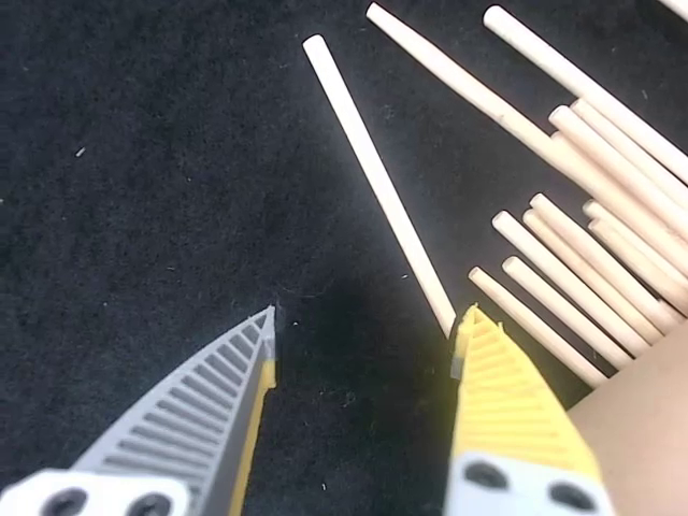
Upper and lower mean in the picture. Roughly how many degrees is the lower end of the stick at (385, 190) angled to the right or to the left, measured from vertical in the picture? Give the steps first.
Ends: lower (454, 333); upper (311, 37)
Result: to the right by 26°
